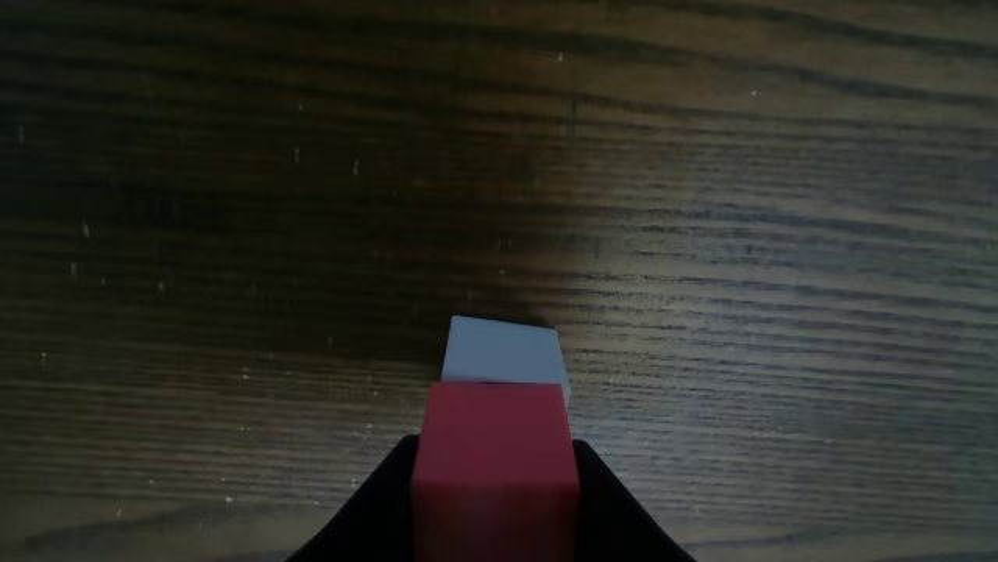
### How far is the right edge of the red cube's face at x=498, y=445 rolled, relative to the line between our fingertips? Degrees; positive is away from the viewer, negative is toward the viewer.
2

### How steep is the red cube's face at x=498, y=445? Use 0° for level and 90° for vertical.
86°.

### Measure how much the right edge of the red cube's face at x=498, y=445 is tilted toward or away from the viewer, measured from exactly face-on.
Away by 2°.

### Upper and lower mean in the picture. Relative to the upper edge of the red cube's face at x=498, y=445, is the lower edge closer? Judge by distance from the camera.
Yes.

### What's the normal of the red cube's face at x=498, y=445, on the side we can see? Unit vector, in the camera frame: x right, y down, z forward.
[0.02, -0.92, -0.38]

